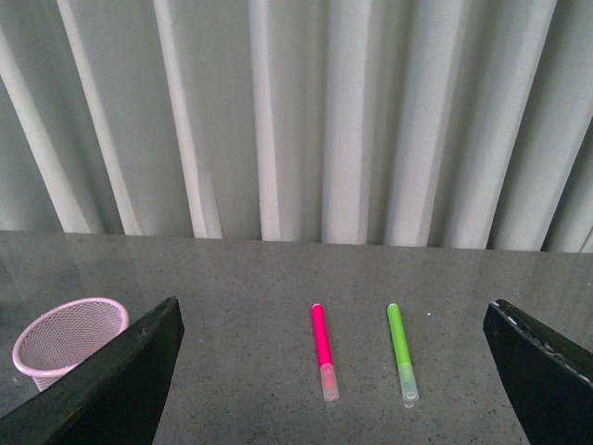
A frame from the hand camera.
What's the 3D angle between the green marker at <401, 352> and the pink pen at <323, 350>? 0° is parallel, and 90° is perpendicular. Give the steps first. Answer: Ends: upper <391, 303>; lower <412, 406>
Axis, lower to upper (right, down, forward): x=0.07, y=-0.53, z=0.85
Other ends: upper <315, 303>; lower <331, 401>
Other axis, lower to upper: x=-0.07, y=-0.51, z=0.86
Result: 8 deg
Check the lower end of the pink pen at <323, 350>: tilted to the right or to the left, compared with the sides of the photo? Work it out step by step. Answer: Ends: lower <331, 401>; upper <315, 303>
Result: right
